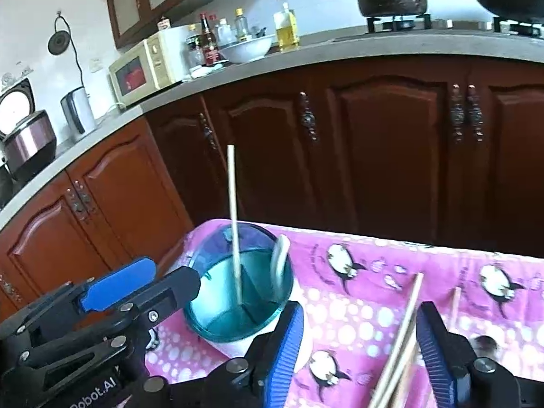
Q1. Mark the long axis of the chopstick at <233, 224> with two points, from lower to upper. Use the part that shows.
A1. <241, 305> and <232, 144>

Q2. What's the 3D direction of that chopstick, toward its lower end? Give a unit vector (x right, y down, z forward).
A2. [0.03, 1.00, 0.09]

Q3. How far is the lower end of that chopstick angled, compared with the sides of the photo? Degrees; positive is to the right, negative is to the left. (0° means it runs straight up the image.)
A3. 3

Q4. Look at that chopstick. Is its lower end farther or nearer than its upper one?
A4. farther

